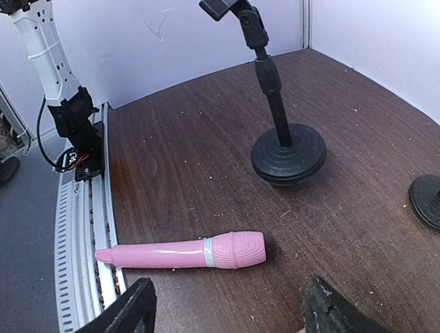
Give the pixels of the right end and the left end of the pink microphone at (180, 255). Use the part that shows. (264, 246) and (95, 257)
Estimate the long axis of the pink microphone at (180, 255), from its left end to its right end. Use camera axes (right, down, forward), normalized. [0.97, -0.17, -0.17]
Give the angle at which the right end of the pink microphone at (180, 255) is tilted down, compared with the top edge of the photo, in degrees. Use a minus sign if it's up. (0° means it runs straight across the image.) -4
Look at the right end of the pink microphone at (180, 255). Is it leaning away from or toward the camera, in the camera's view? Toward the camera
